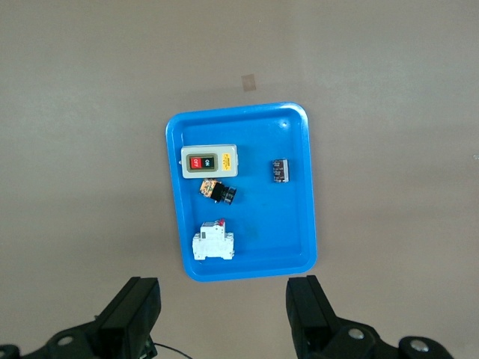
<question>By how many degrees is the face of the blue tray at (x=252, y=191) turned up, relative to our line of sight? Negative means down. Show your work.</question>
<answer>Normal (right, down, forward): [-0.02, 0.14, -0.99]
Result: -10</answer>
